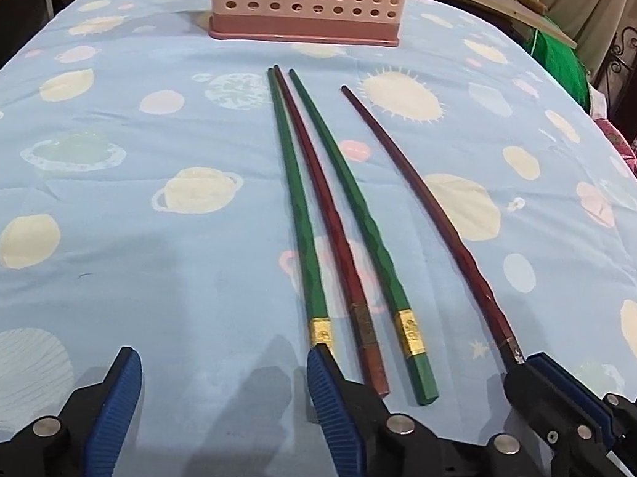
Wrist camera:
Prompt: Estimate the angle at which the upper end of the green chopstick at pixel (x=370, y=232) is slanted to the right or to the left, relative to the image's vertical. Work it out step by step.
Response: Ends: upper (x=289, y=69); lower (x=430, y=403)
Result: left by 23°

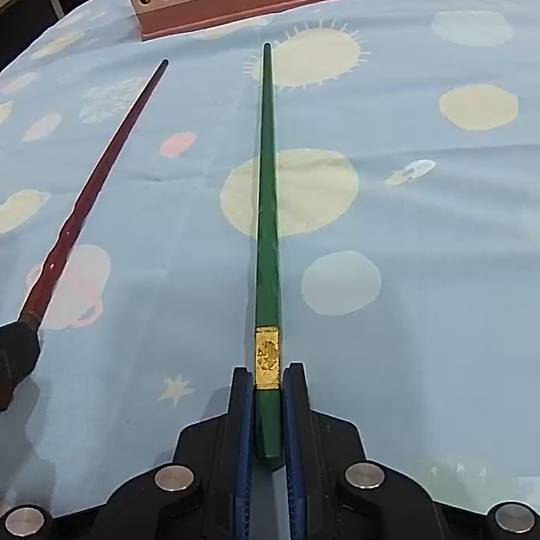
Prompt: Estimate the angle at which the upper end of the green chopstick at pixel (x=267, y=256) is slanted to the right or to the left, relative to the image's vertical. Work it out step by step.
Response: Ends: upper (x=266, y=43); lower (x=268, y=469)
Result: 0°

